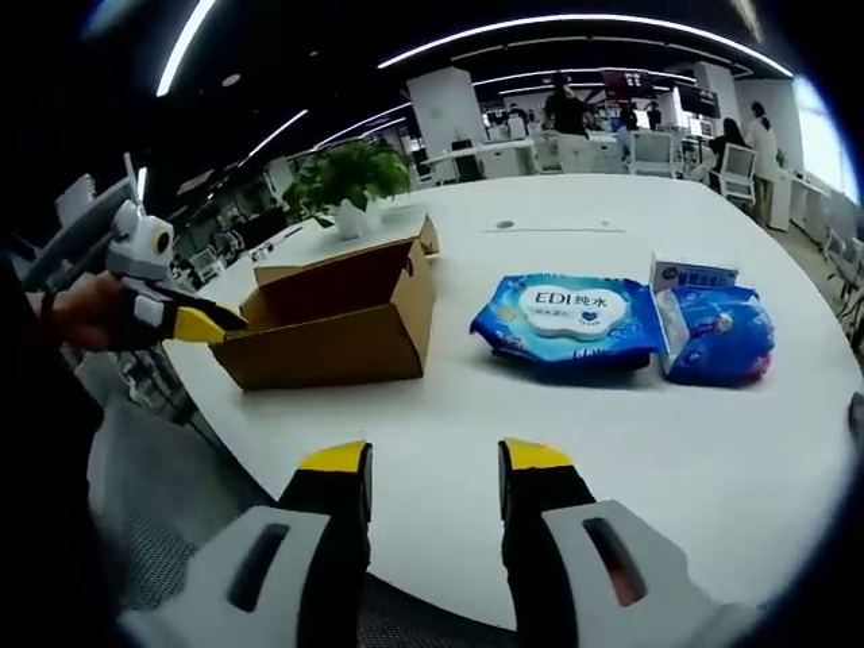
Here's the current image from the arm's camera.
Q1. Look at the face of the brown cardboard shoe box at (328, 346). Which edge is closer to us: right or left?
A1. right

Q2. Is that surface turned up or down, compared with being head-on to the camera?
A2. down

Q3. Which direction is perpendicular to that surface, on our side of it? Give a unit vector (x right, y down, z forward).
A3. [-0.08, 0.60, -0.79]

